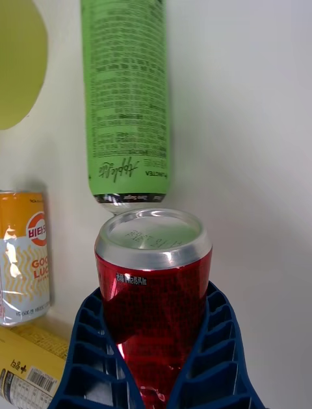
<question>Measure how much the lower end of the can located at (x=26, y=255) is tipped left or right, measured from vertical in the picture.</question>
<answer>right by 3°</answer>
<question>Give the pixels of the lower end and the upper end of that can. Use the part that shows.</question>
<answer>(x=30, y=321) and (x=23, y=191)</answer>
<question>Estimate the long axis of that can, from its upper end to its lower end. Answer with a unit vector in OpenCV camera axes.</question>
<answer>(0.04, 1.00, 0.01)</answer>
